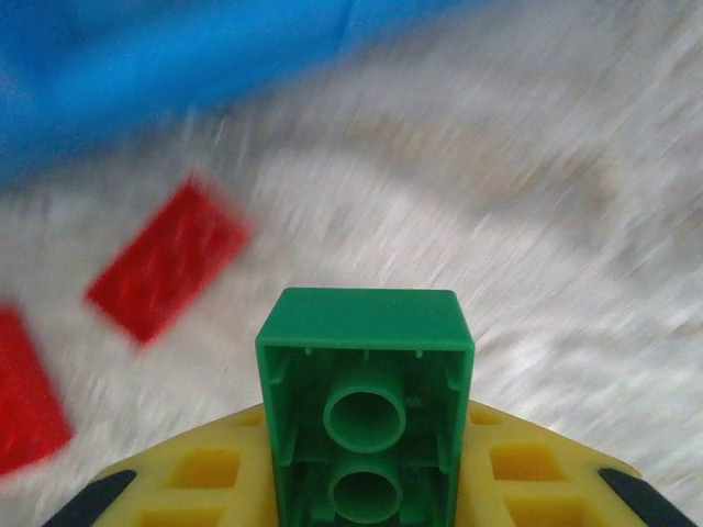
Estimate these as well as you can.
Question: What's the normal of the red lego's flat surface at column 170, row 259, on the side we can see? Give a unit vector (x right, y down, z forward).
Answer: x=0.12, y=0.05, z=-0.99

